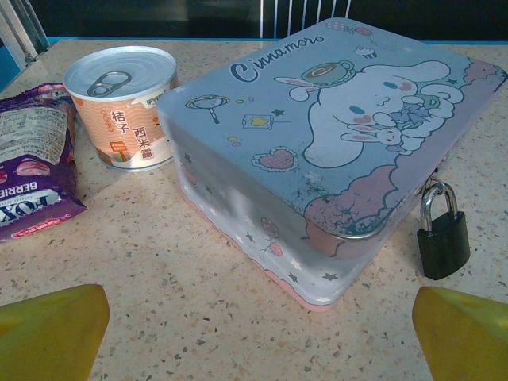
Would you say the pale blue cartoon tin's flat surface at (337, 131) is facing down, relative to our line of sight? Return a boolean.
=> false
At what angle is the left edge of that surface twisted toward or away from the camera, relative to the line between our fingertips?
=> toward the camera by 1 degree
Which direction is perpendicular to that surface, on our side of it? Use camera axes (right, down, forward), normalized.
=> x=0.00, y=-0.66, z=-0.75
